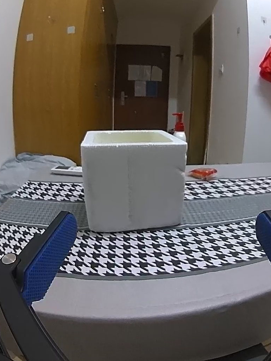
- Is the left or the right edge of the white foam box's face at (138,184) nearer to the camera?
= the left edge
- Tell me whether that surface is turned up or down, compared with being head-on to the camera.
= down
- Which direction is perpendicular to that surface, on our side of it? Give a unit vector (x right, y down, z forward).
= x=0.16, y=0.35, z=-0.92
